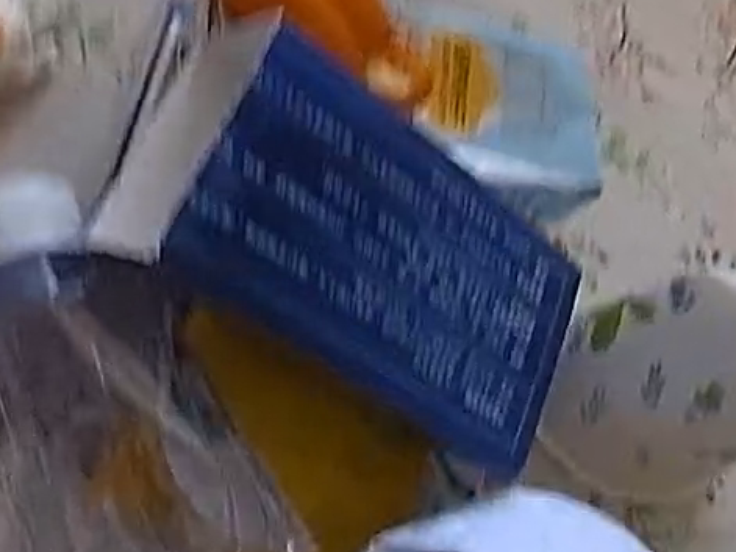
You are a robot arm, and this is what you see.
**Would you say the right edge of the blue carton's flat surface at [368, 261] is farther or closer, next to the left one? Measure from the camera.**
Farther.

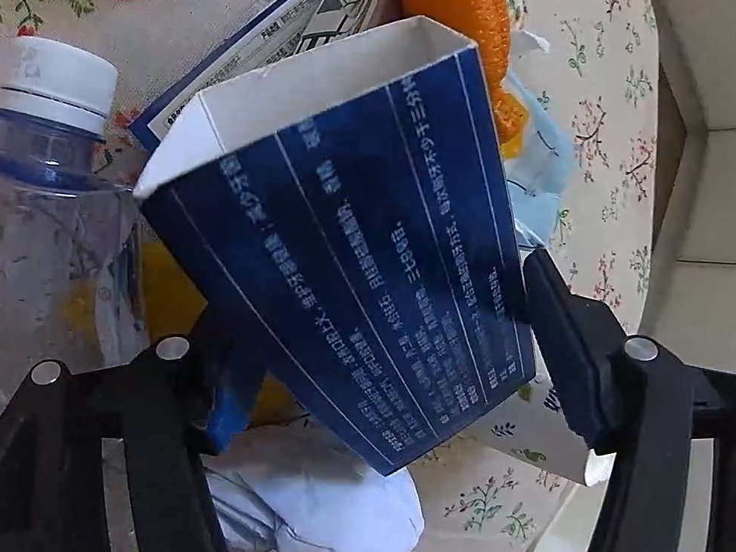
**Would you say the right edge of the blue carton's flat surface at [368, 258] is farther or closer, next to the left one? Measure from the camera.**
Farther.

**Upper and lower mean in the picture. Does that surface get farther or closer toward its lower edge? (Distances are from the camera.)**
Farther.

